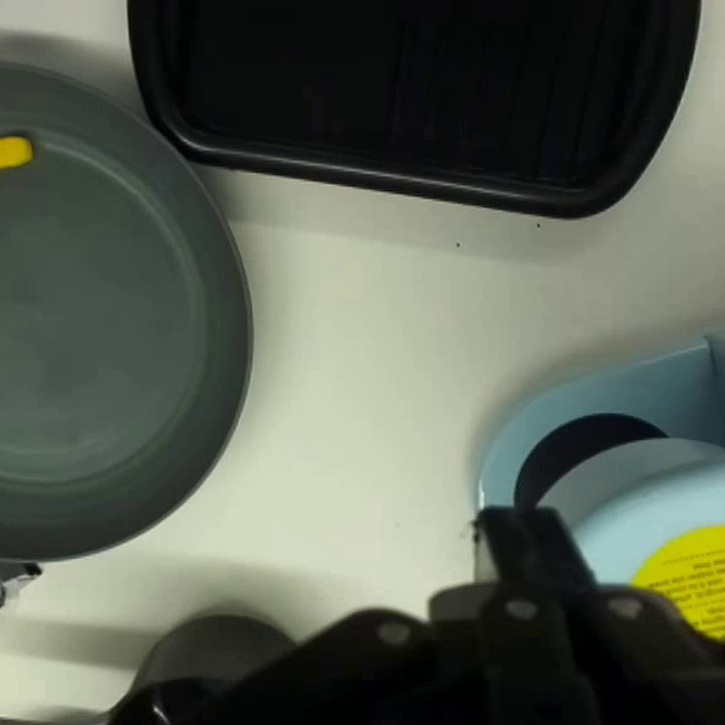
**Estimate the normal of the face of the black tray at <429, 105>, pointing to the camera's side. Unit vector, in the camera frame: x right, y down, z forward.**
x=-0.04, y=0.14, z=-0.99

